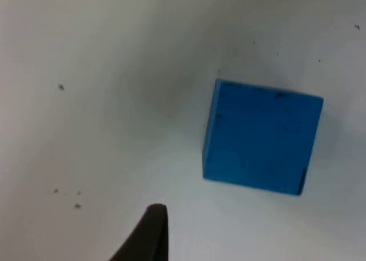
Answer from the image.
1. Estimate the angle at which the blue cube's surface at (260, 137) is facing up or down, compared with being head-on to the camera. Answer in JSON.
{"direction": "down", "degrees": 9}
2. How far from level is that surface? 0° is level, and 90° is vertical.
1 degree.
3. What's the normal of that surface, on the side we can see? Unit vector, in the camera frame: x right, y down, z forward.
x=-0.07, y=0.13, z=-0.99
